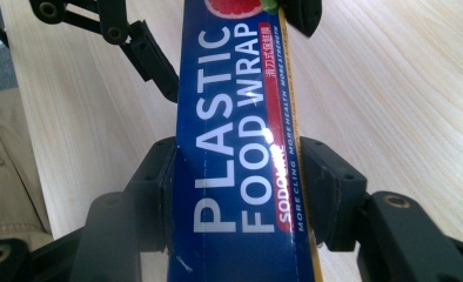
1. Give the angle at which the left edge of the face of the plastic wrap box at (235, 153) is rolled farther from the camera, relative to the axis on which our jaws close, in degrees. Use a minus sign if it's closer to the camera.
11
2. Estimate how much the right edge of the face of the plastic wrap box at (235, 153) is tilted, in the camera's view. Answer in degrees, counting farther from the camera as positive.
-6
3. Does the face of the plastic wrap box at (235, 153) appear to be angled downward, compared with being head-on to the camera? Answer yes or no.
no
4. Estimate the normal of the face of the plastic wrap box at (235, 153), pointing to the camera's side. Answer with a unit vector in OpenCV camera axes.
[-0.11, -0.37, -0.92]
